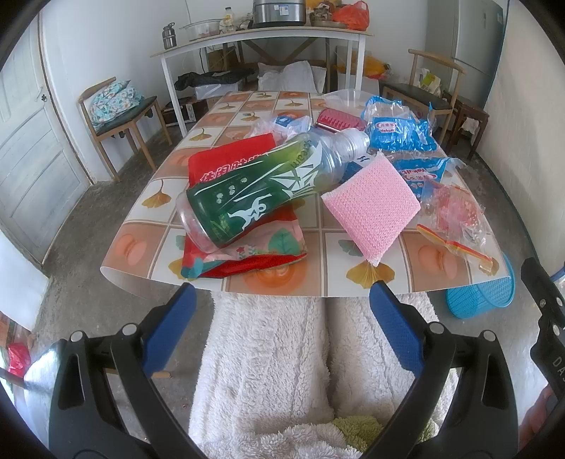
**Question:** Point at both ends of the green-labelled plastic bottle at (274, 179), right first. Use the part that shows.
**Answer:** (367, 135) and (184, 229)

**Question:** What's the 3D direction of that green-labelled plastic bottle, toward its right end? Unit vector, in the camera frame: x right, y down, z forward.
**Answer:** [0.85, -0.50, 0.19]

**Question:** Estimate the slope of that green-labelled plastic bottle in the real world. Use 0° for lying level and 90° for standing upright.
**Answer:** 8°.

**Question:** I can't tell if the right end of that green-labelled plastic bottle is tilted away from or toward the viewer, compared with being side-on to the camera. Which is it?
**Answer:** Away from the viewer.

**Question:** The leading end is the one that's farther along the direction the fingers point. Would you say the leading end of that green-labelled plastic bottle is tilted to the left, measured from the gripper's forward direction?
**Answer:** No.

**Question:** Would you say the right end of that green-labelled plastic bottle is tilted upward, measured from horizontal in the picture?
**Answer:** Yes.

